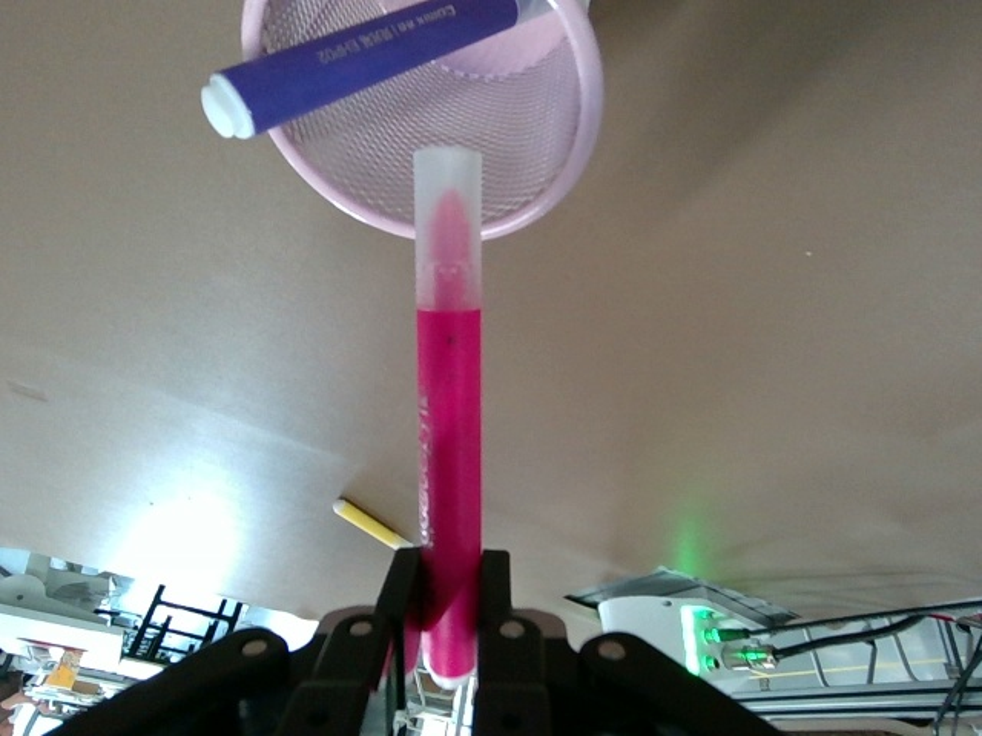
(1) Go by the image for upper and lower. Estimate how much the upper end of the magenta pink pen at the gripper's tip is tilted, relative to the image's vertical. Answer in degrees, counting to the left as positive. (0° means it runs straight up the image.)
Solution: 1
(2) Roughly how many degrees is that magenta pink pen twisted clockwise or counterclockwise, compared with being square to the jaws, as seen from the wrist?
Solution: 0 deg
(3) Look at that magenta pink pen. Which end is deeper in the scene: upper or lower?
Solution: lower
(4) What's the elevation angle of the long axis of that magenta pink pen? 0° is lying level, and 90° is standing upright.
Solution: 44 deg
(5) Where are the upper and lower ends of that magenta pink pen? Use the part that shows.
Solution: (444, 148) and (454, 687)
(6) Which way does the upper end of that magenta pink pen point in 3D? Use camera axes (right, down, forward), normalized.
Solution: x=-0.01, y=-0.99, z=-0.16
